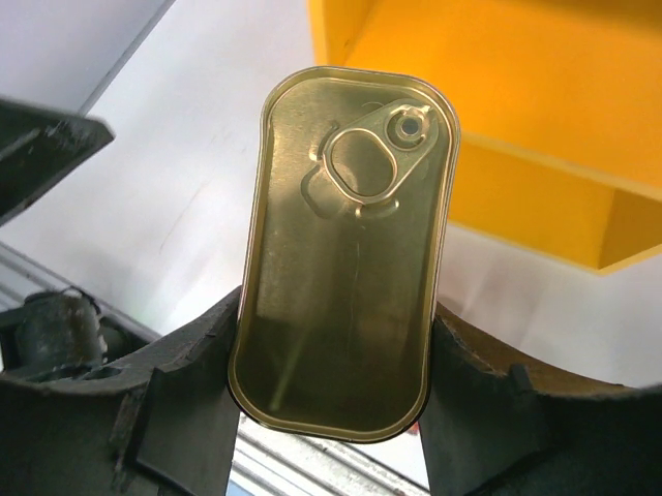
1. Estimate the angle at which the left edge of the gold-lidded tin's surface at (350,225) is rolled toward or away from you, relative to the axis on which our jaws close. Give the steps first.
Normal (right, down, forward): (-0.06, -0.10, -0.99)
Line between the fingertips: (1.00, 0.00, 0.00)
Result: 4 degrees away.
